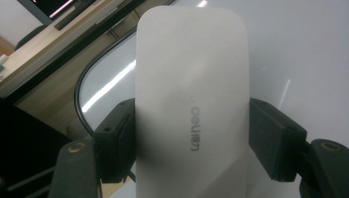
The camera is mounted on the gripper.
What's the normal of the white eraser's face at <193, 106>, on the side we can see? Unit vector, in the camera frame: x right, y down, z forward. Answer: [0.03, -0.05, -1.00]
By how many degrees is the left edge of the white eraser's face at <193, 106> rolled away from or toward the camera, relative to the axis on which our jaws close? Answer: toward by 2°
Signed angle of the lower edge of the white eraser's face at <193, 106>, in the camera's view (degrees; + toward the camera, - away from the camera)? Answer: 1
